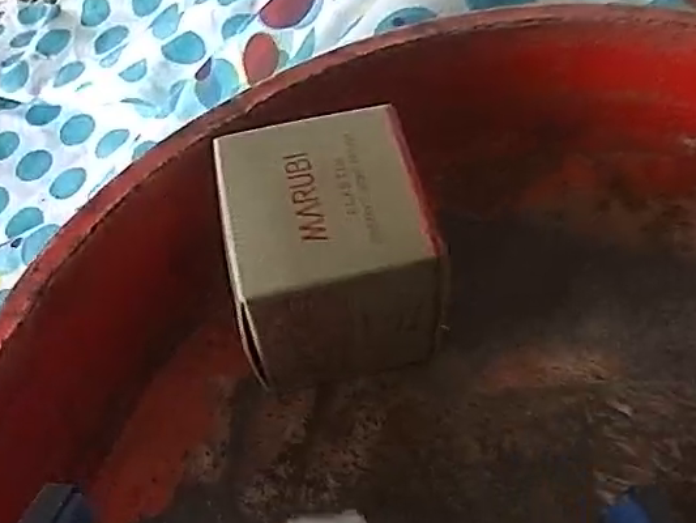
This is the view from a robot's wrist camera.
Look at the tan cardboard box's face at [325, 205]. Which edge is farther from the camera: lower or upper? The upper edge.
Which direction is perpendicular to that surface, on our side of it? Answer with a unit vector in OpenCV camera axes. (-0.08, -0.54, -0.84)
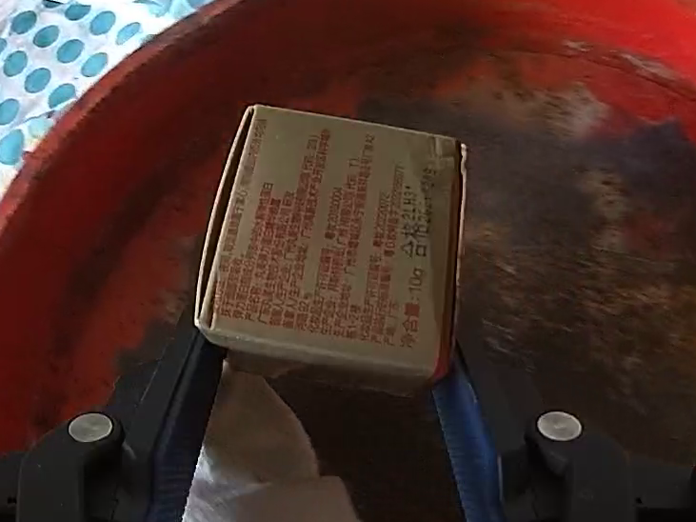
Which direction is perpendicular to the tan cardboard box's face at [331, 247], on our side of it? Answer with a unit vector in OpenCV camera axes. (0.06, -0.31, -0.95)
